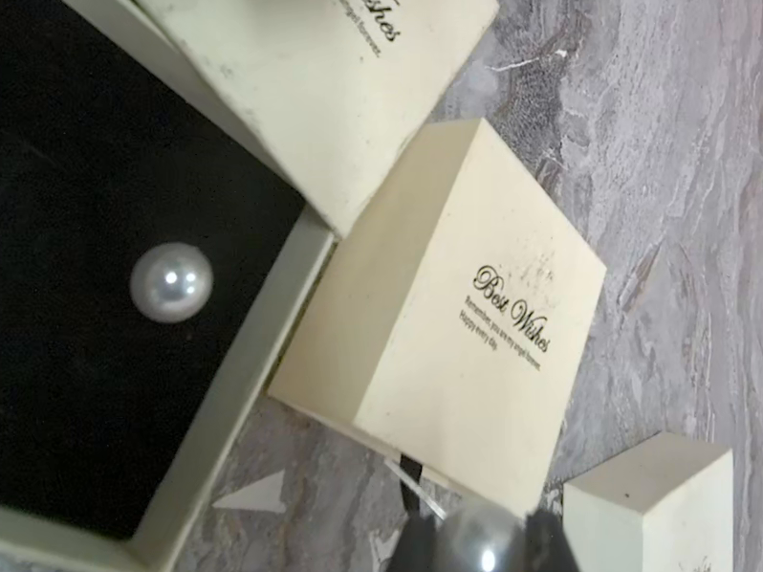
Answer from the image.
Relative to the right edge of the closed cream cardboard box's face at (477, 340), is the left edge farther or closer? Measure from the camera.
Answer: closer
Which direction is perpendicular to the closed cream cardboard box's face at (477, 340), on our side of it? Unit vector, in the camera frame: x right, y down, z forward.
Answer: [0.66, 0.08, -0.75]
